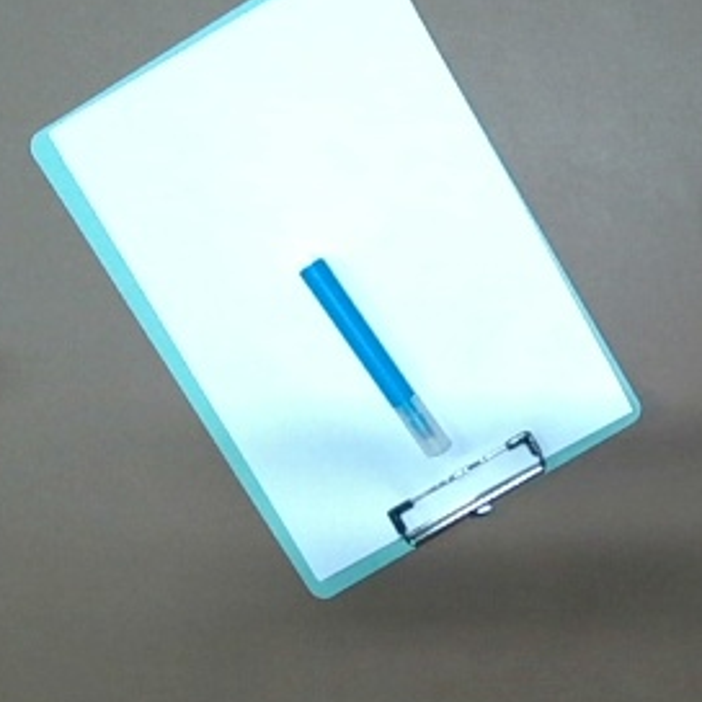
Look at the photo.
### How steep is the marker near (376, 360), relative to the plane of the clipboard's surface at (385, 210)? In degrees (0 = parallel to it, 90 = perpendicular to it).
5°

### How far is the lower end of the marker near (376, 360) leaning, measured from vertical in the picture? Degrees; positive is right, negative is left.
35

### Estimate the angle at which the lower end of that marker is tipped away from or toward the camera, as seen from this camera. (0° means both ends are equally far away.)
6° away from the camera

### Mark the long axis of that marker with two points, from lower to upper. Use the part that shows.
(442, 453) and (309, 265)

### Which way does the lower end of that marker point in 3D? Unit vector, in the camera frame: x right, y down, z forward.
(0.57, 0.82, 0.08)

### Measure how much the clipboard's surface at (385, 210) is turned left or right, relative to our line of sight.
6° left

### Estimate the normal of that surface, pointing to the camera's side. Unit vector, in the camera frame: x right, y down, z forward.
(-0.13, 0.08, -0.99)

